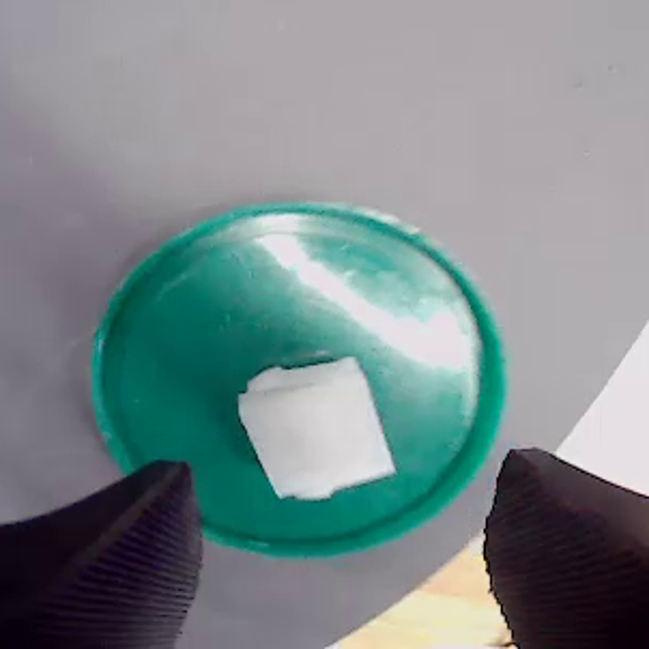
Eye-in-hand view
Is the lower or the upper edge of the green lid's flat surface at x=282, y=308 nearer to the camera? Upper.
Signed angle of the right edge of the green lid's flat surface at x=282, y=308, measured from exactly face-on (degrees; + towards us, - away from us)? -3
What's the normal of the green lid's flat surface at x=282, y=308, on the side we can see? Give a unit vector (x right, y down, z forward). (0.11, 0.27, -0.96)
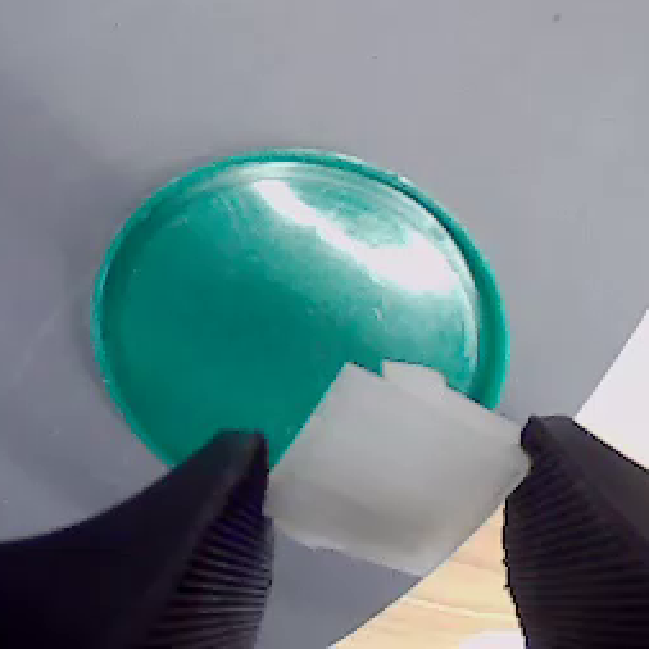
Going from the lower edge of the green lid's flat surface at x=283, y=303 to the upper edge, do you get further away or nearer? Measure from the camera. Nearer.
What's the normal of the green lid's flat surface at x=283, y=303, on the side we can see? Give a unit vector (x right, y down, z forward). (0.02, 0.26, -0.97)
